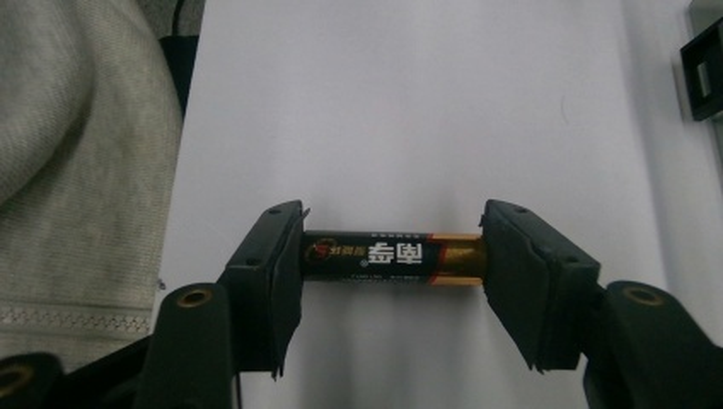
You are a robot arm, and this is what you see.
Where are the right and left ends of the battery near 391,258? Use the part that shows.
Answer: 485,261 and 301,255
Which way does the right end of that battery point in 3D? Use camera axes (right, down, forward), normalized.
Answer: (1.00, 0.03, -0.01)
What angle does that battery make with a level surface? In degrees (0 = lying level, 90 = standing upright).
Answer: 0°
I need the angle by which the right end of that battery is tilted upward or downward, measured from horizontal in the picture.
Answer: 2° down
